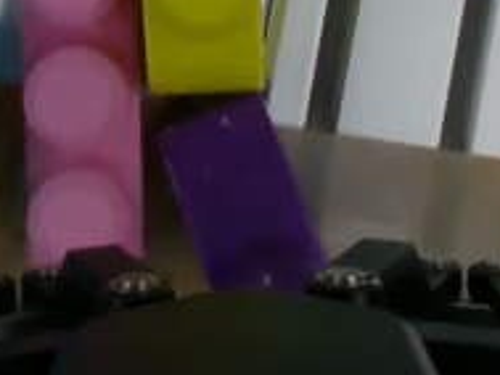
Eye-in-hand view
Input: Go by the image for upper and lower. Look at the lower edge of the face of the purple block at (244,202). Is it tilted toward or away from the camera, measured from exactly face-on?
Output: Toward the camera
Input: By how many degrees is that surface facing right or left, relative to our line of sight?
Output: Left by 11 degrees
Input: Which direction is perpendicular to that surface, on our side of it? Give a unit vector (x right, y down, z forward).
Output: x=-0.18, y=-0.21, z=-0.96
